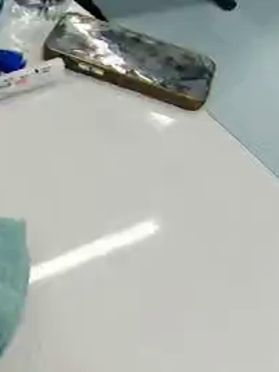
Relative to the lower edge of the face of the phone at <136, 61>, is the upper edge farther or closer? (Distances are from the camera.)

farther

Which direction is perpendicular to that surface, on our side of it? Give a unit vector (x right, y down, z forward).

[0.47, -0.65, -0.60]

